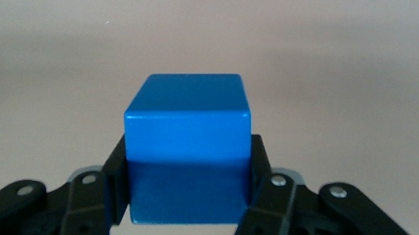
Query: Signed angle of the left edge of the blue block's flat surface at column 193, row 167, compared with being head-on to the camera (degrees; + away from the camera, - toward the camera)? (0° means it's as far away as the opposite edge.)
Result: 3
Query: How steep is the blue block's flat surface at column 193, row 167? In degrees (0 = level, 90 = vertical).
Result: 3°
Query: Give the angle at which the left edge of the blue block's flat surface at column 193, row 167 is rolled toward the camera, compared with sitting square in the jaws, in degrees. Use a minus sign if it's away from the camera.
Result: 1
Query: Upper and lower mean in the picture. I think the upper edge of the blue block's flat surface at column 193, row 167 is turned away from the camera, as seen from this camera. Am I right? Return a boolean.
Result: False
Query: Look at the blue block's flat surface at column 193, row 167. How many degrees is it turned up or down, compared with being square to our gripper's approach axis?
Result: 2° down
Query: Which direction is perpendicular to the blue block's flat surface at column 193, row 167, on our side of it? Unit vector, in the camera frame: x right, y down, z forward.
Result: [0.00, 0.39, -0.92]
